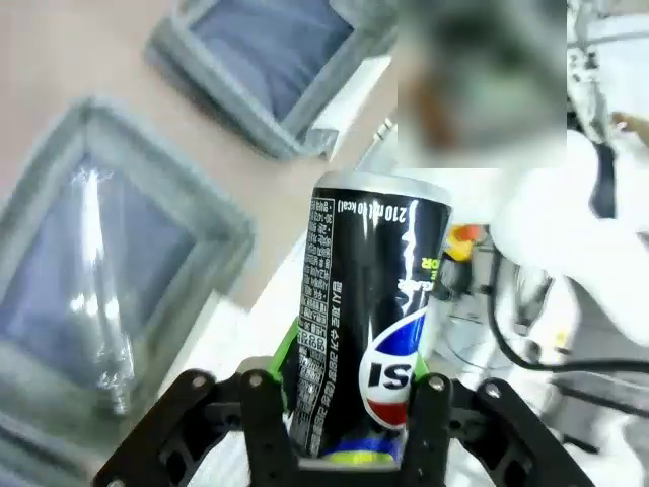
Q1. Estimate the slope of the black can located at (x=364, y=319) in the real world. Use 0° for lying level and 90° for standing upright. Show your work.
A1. Ends: upper (x=384, y=175); lower (x=338, y=462)
Axis, lower to upper (right, down, forward): x=0.12, y=-0.99, z=-0.11
Up: x=0.53, y=0.06, z=-0.85
Result: 6 deg

